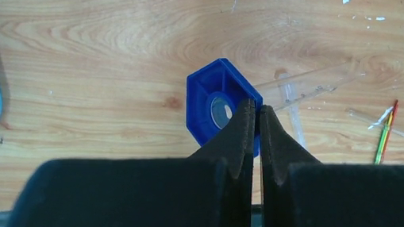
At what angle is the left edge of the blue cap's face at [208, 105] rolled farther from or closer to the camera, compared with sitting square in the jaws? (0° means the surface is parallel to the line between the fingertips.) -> Farther from the camera by 15 deg
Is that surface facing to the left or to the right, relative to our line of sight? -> To the left
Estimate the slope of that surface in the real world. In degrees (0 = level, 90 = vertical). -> 32 deg
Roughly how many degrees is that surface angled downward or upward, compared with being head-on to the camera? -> Downward by 13 deg
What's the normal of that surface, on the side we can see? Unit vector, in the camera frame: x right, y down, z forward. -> [-0.44, 0.23, -0.87]
